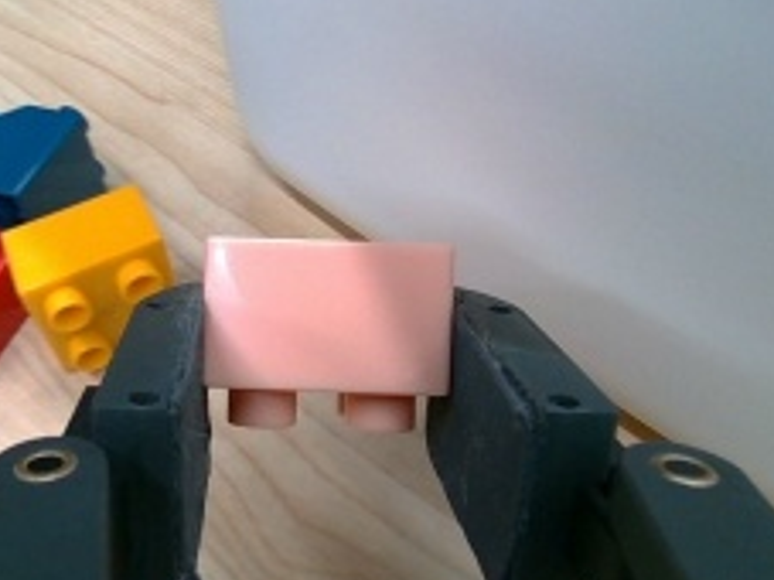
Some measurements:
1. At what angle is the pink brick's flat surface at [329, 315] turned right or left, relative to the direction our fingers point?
left by 5°
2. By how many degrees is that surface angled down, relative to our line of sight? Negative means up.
0
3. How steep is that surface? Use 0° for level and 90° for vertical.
35°
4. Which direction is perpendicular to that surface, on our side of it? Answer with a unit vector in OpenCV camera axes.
x=0.10, y=-0.04, z=-0.99
